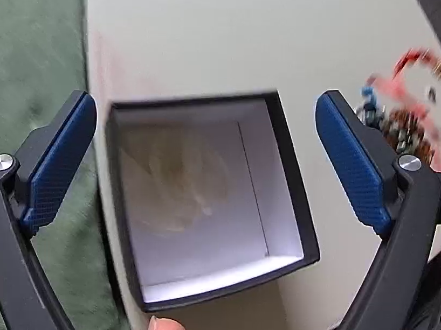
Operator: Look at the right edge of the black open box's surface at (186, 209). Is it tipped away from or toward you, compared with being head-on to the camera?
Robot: away
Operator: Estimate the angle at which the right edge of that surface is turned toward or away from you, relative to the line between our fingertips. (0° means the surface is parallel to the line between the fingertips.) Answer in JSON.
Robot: {"direction": "away", "degrees": 20}
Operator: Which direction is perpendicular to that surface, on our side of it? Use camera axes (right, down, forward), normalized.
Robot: x=0.40, y=-0.08, z=-0.91
